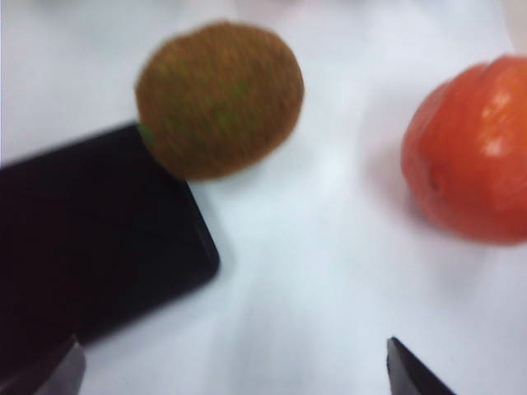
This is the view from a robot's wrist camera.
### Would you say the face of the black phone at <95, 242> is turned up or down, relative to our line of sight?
up

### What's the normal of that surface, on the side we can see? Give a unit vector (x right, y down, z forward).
(0.12, -0.33, -0.94)

